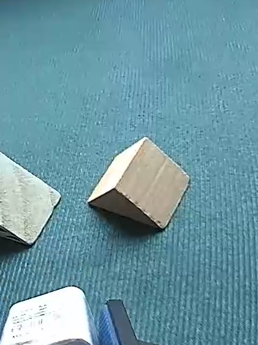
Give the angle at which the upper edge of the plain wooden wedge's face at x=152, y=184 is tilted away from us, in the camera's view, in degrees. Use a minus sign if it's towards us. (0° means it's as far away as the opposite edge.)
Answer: 14
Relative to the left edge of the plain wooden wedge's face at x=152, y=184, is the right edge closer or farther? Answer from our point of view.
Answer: Farther.
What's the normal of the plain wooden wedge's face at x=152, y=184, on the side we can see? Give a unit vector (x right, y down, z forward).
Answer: (0.49, -0.24, -0.84)
